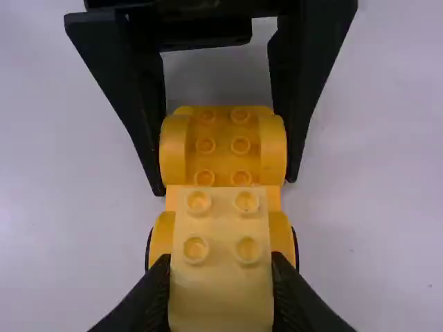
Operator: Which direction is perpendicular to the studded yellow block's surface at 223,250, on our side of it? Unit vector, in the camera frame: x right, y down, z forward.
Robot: (0.00, -0.51, -0.86)
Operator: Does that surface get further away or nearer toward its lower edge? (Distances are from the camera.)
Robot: nearer
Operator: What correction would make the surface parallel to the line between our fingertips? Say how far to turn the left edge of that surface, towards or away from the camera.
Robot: turn it away from the camera by 1 degree
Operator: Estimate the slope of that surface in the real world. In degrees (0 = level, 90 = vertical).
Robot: 10 degrees
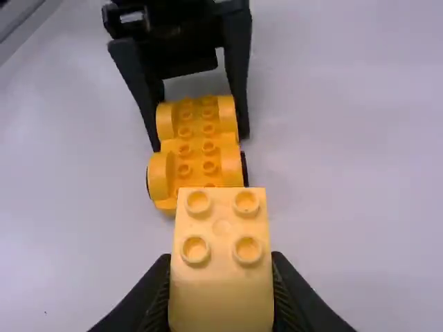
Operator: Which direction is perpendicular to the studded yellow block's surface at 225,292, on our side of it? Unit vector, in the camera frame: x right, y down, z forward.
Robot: (-0.03, -0.38, -0.92)
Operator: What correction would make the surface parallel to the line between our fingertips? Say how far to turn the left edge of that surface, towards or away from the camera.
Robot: turn it towards the camera by 1 degree
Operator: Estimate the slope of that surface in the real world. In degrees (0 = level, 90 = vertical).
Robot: 15 degrees
